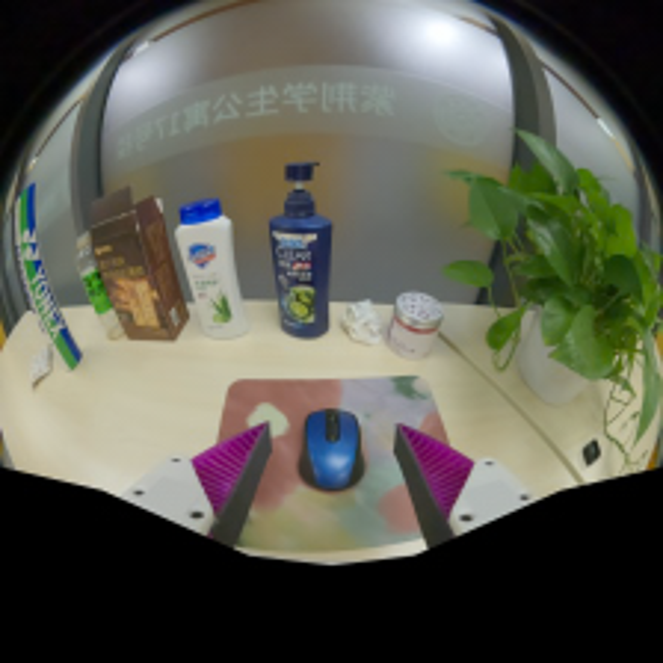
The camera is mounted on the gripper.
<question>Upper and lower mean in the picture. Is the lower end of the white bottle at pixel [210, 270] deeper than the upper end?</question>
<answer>yes</answer>
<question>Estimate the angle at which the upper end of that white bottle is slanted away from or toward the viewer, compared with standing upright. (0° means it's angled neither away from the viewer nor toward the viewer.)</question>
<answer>2 deg away</answer>
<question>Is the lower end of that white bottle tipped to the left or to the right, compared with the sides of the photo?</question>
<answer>right</answer>
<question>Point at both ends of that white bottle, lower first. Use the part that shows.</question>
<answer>[228, 339] and [198, 201]</answer>
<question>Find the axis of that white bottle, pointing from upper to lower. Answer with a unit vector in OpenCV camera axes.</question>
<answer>[-0.02, 0.78, 0.63]</answer>
